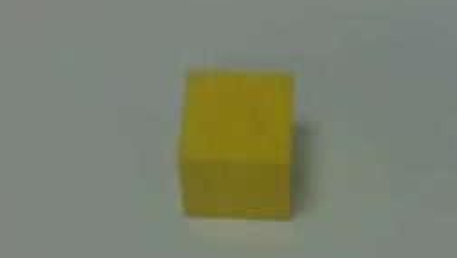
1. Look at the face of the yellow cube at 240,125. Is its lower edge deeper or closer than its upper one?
Closer.
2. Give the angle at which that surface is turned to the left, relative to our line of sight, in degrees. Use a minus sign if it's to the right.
1
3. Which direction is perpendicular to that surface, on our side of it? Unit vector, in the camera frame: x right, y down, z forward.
(-0.02, -0.60, -0.80)
